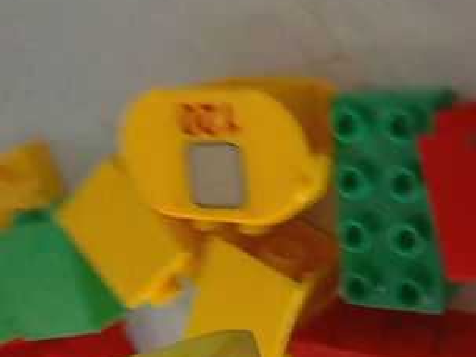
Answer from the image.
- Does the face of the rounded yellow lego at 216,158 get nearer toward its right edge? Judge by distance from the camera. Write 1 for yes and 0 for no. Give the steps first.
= Normal (right, down, forward): x=-0.61, y=0.23, z=-0.76
Result: 1
